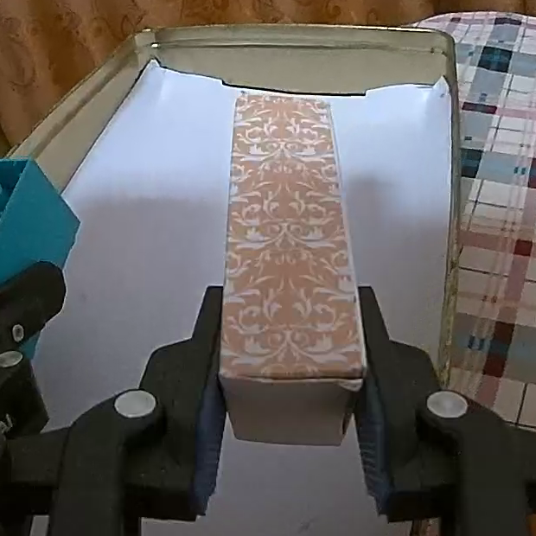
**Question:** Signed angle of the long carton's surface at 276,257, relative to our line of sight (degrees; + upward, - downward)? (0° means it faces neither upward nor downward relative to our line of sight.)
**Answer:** 35

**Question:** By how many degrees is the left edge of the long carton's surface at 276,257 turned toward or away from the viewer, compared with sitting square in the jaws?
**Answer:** away from the viewer by 1 degree

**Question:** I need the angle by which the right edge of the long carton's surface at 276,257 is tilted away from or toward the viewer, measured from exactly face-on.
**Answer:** toward the viewer by 2 degrees

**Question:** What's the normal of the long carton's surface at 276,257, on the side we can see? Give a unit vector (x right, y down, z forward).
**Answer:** x=-0.04, y=-0.56, z=-0.83

